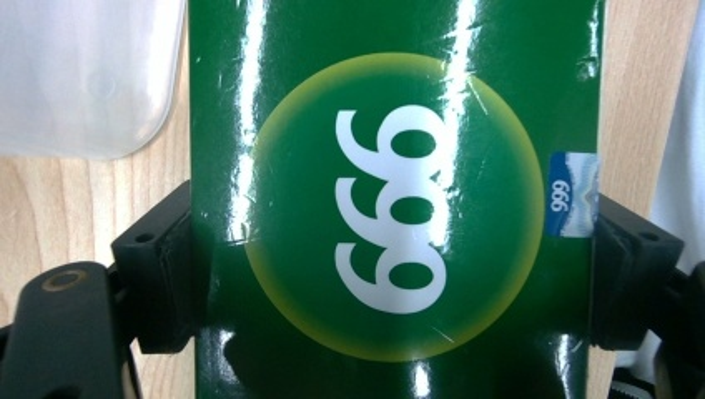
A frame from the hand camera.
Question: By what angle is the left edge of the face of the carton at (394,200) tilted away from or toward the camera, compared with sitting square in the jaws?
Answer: away from the camera by 1 degree

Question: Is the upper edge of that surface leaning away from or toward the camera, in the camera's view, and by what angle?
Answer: toward the camera by 3 degrees

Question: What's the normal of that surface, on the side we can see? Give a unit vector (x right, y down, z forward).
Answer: [-0.02, 0.05, -1.00]

